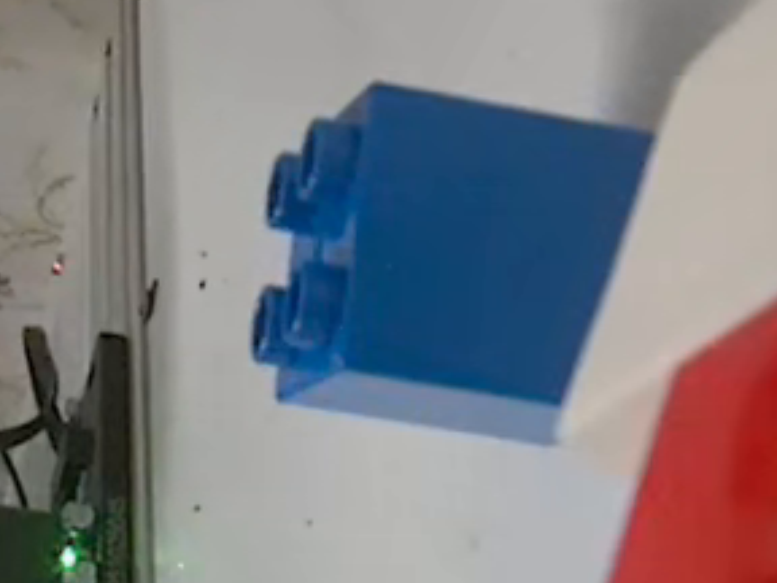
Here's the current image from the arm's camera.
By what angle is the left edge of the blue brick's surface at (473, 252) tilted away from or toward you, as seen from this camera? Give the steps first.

Normal (right, down, forward): [0.07, -0.15, -0.99]
Result: Toward by 7°

